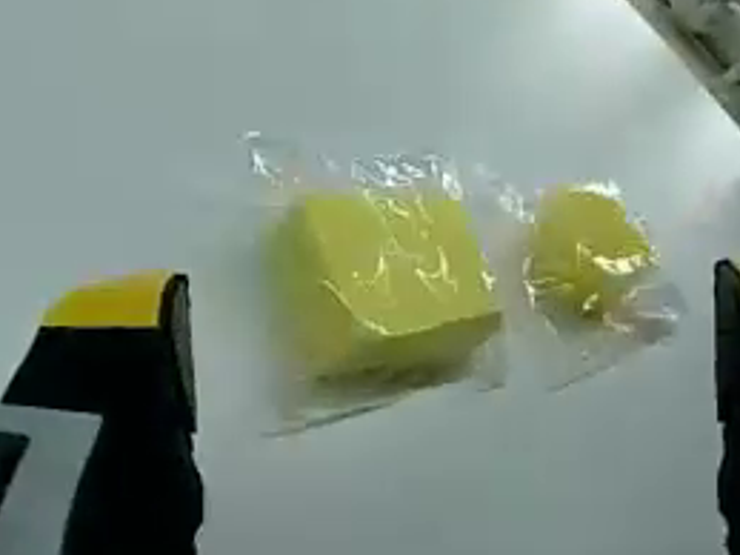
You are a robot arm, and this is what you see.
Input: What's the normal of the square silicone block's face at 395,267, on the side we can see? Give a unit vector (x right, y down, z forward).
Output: [0.47, -0.49, -0.73]
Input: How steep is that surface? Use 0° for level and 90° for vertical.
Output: 1 deg.
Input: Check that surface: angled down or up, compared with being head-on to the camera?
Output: Up.
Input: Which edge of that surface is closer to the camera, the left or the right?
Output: The left edge.
